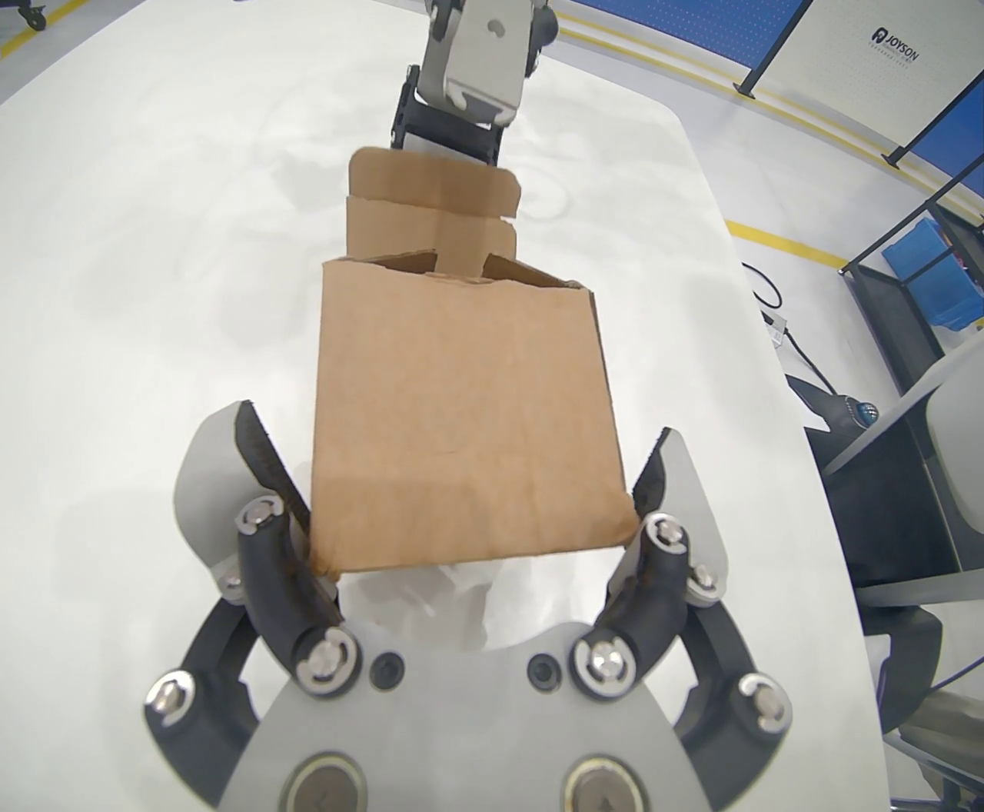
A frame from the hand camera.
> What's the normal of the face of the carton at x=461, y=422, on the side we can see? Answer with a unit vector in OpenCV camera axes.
[0.28, -0.45, -0.84]
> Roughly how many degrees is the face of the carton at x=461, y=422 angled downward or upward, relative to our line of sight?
upward by 25°
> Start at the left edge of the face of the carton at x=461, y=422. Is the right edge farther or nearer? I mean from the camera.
farther
